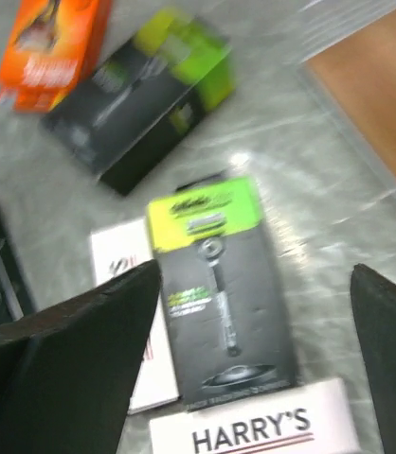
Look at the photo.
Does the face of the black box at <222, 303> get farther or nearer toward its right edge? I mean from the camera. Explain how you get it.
Normal (right, down, forward): (-0.26, -0.25, -0.93)
Result: nearer

